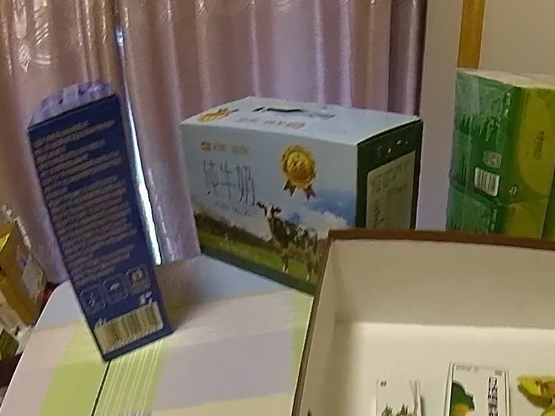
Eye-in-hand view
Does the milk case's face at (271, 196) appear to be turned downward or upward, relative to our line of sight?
downward
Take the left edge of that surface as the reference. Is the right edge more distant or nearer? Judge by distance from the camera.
nearer
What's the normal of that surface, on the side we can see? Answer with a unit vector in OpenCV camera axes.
x=-0.67, y=0.37, z=-0.65
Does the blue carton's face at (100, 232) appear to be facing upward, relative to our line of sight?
no
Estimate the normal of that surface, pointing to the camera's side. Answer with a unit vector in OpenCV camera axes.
x=0.42, y=0.35, z=-0.84
